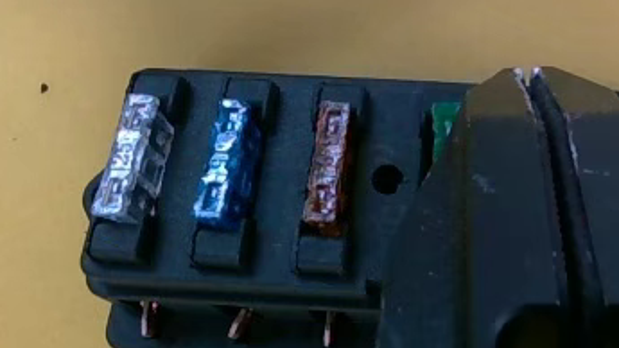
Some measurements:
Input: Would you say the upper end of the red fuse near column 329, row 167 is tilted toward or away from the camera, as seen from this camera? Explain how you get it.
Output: Ends: upper column 335, row 102; lower column 322, row 235
Axis, lower to upper (right, down, forward): x=0.08, y=-0.94, z=0.34
Result: away
